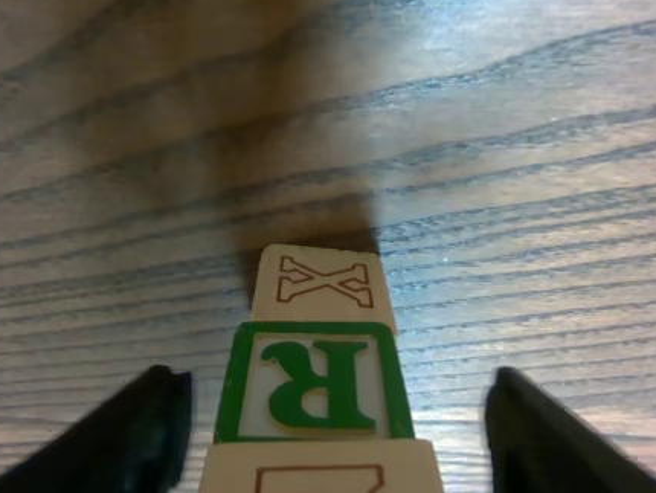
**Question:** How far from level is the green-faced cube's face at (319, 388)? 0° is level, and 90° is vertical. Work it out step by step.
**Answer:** Normal (right, down, forward): [0.03, -0.87, -0.50]
Up: [0.02, 0.52, -0.86]
Result: 89 deg

